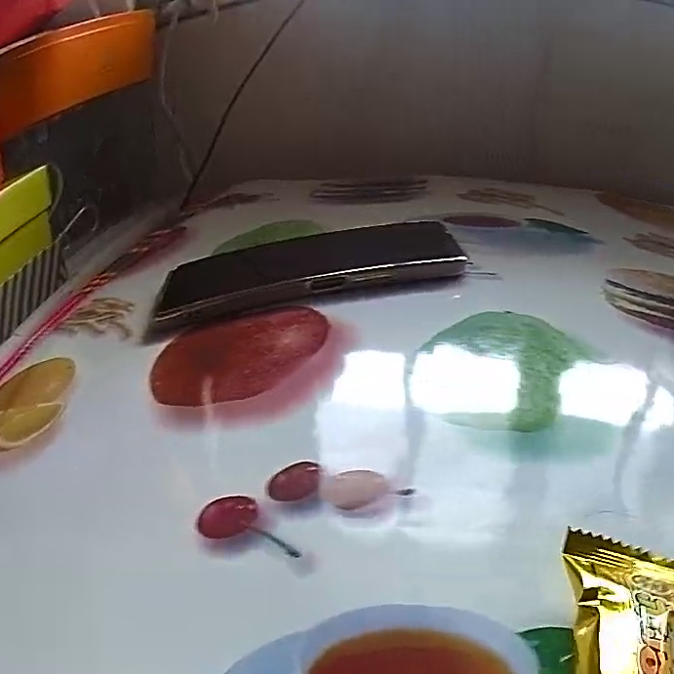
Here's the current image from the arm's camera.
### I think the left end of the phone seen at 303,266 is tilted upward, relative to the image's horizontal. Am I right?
nope

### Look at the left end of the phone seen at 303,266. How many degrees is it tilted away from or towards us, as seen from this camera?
towards by 2 degrees

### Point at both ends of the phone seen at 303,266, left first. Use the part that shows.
144,310 and 468,243

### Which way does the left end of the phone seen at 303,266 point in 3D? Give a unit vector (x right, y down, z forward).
[-0.98, 0.16, -0.07]

